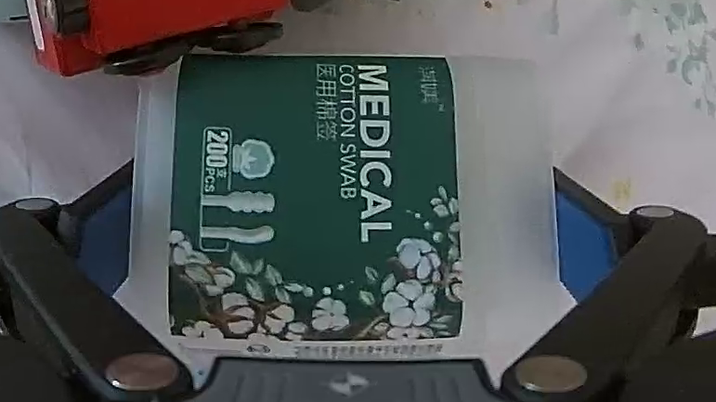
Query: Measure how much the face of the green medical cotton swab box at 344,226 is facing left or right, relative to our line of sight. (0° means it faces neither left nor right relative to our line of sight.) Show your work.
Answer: Normal (right, down, forward): x=0.12, y=-0.15, z=-0.98
Result: 6° right
